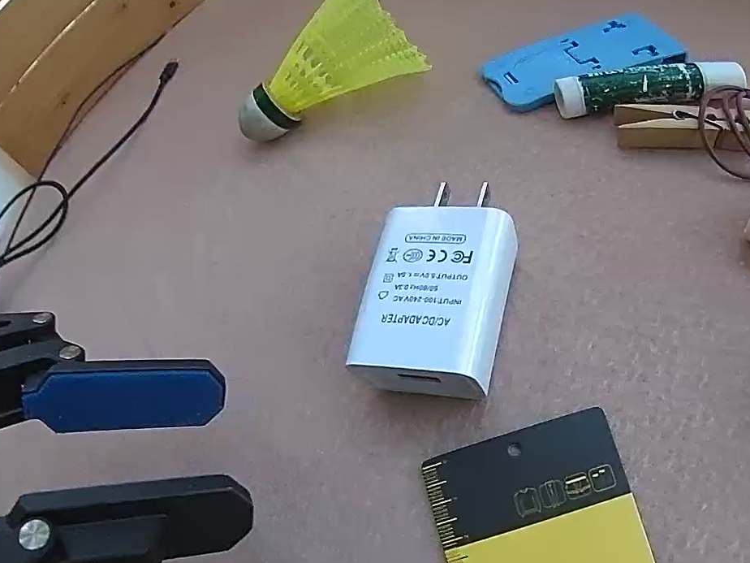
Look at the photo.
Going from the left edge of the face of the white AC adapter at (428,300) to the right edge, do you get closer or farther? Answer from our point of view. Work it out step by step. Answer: Normal (right, down, forward): x=-0.38, y=-0.47, z=-0.80
Result: Closer
